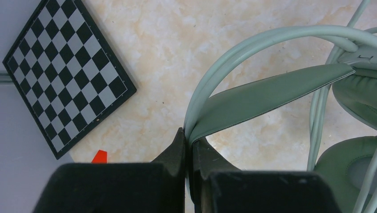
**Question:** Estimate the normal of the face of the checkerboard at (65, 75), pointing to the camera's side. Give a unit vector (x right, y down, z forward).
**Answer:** (-0.36, 0.12, -0.92)

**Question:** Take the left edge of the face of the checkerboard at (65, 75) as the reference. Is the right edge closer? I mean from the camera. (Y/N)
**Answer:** Y

